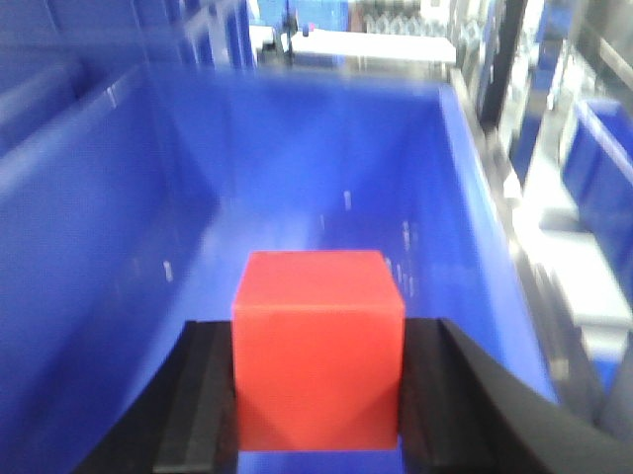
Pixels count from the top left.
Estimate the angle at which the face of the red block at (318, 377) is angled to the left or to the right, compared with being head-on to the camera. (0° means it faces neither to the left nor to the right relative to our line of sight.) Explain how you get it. Normal (right, down, forward): (0.05, 0.38, -0.93)
Result: To the right by 4°
